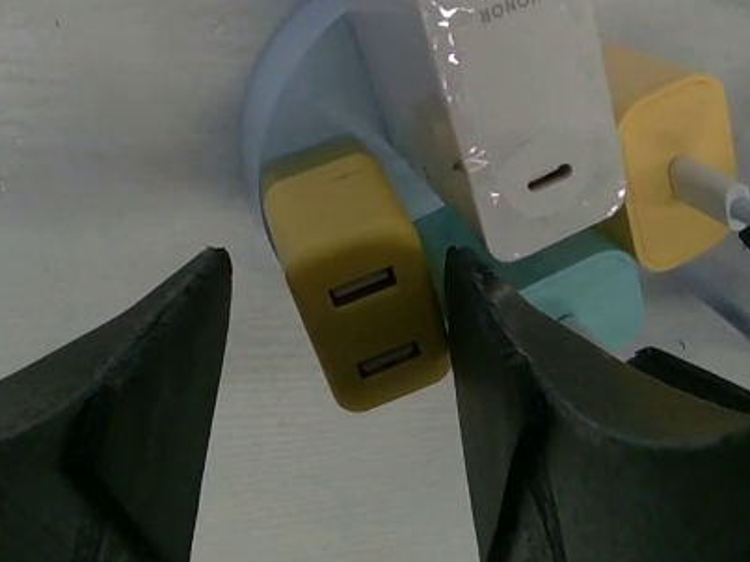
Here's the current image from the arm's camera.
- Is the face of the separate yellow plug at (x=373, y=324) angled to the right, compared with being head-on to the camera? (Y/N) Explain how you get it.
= Normal (right, down, forward): x=0.22, y=0.46, z=-0.86
Result: Y
